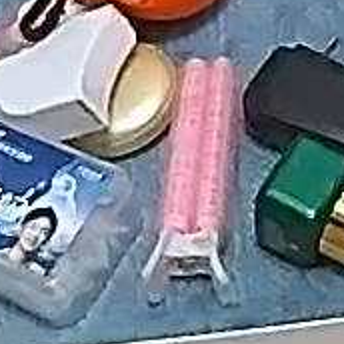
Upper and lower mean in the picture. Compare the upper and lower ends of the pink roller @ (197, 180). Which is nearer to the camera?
The lower end
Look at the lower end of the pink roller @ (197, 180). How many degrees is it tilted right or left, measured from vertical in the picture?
7 degrees left
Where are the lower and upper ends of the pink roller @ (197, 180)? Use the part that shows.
(182, 304) and (212, 57)
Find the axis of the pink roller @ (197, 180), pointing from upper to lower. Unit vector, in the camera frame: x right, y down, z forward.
[-0.11, 0.83, -0.54]
